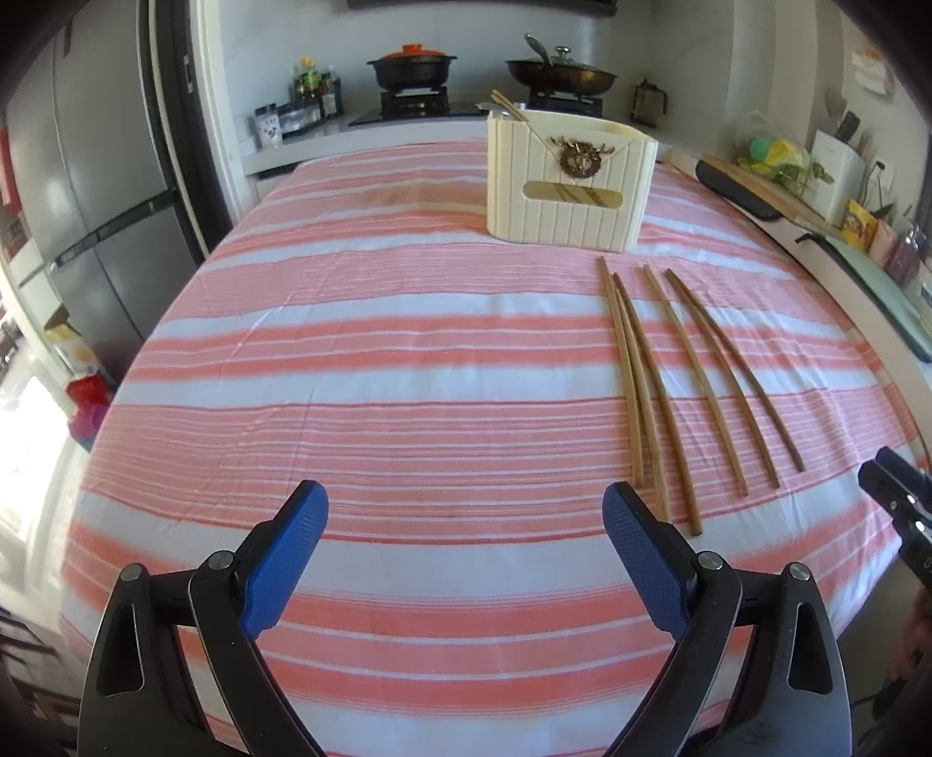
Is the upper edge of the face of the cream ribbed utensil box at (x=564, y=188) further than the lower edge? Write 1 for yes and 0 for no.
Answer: 0
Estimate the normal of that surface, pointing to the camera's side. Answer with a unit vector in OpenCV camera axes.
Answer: (-0.10, 0.75, -0.65)
